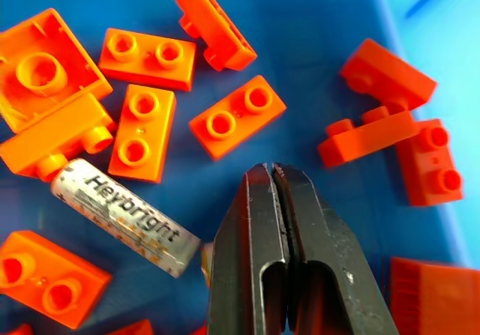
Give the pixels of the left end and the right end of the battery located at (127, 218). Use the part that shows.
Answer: (61, 170) and (189, 262)
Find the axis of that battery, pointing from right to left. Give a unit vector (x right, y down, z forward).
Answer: x=-0.81, y=-0.59, z=-0.07
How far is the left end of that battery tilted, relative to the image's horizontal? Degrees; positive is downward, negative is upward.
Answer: -36
